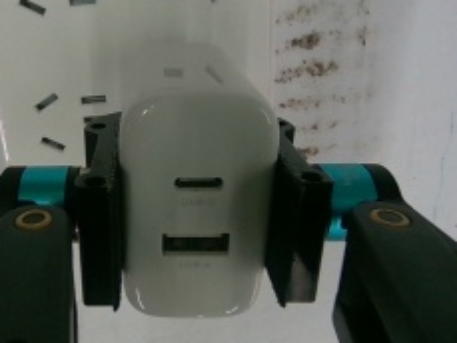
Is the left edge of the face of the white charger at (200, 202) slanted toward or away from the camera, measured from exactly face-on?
toward the camera
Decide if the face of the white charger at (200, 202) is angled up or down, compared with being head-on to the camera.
down
